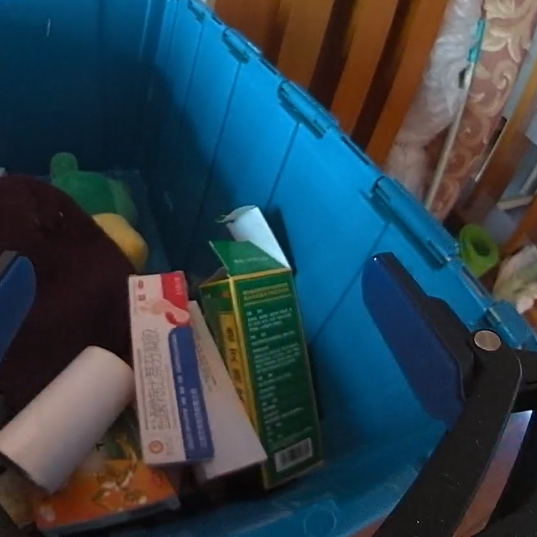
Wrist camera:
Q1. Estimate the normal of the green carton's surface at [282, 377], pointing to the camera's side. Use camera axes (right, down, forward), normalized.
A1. x=0.55, y=-0.16, z=-0.82

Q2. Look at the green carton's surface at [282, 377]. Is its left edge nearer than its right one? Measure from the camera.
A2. yes

